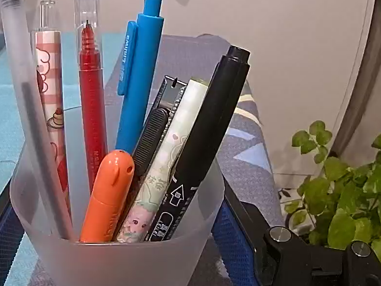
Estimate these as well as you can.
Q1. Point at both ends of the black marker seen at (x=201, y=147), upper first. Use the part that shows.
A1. (x=240, y=48) and (x=154, y=243)

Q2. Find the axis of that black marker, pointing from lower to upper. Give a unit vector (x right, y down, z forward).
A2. (0.37, -0.87, -0.33)

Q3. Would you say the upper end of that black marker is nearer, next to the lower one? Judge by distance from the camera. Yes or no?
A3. yes

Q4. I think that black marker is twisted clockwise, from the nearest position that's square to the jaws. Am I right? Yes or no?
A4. yes

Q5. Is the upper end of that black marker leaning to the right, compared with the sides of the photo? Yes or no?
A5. yes

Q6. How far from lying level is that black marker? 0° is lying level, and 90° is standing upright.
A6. 65°

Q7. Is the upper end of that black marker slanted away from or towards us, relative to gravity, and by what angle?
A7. 20° away from us

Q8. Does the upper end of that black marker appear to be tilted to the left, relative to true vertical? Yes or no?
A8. no

